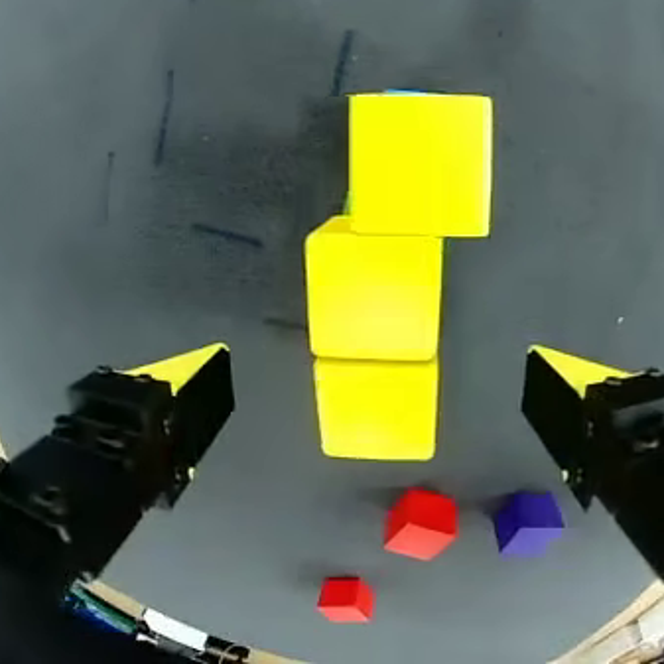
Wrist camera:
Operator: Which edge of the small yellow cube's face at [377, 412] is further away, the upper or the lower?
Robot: The lower edge.
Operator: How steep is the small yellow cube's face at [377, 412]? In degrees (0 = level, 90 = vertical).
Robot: 2 degrees.
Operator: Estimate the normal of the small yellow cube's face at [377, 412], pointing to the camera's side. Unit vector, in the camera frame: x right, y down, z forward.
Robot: [-0.19, 0.38, -0.91]
